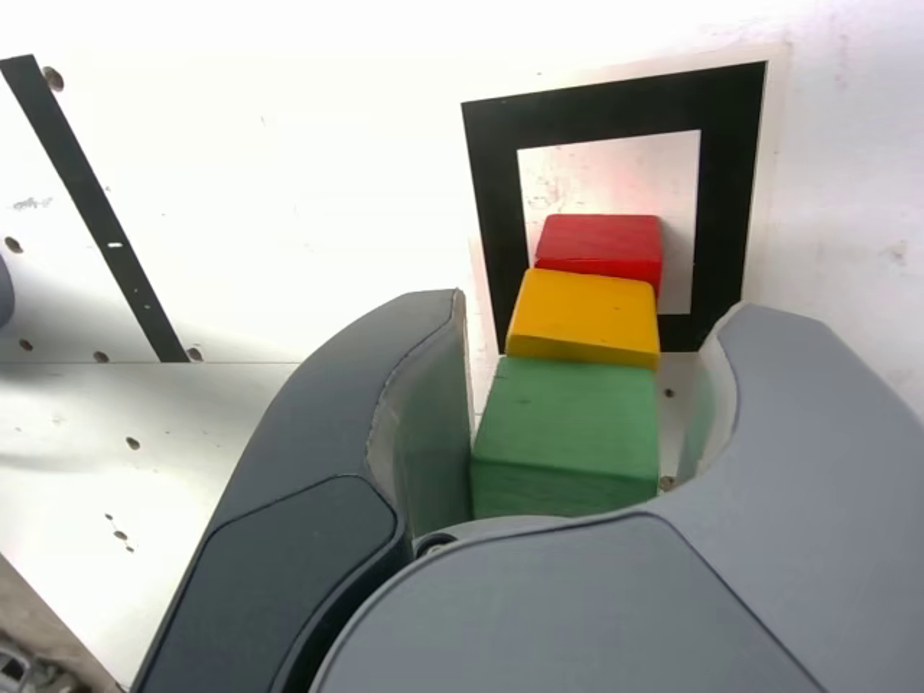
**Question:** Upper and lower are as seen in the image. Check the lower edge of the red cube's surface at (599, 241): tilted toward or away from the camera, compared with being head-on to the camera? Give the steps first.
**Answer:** Normal (right, down, forward): x=-0.07, y=-0.84, z=-0.54
Result: Toward

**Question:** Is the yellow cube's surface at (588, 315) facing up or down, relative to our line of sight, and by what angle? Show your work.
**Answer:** Normal (right, down, forward): x=-0.02, y=-0.82, z=-0.57
Result: Up by 59°

